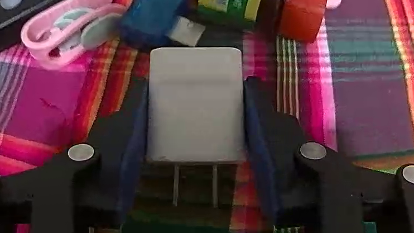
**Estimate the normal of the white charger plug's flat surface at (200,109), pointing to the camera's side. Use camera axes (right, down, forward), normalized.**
(-0.03, -0.19, -0.98)

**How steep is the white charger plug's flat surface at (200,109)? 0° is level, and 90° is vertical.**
11°

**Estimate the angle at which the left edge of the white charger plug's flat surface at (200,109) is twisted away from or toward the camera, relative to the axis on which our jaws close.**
4° away

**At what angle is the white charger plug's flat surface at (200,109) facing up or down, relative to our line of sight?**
12° up

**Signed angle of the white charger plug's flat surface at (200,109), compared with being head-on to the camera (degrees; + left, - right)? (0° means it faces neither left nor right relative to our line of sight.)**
3

